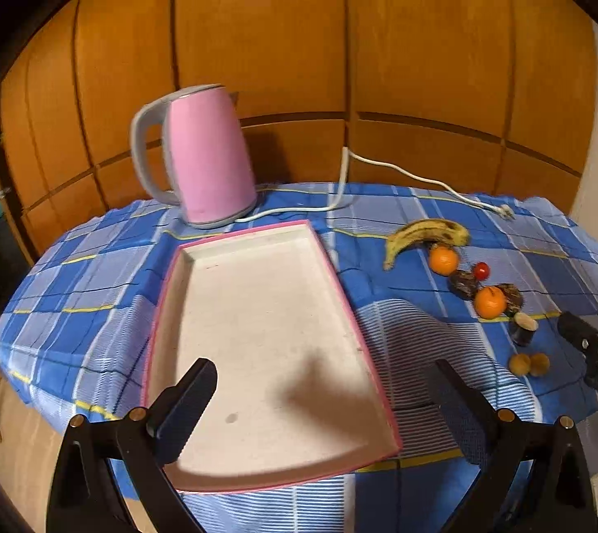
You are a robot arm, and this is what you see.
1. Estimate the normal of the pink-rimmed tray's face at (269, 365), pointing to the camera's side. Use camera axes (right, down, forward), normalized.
[-0.09, -0.77, -0.63]
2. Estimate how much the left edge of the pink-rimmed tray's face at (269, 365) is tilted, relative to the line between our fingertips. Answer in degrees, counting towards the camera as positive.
-3
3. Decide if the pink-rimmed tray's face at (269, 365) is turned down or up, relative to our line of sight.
Up
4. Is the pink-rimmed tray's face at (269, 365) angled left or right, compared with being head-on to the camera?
Left
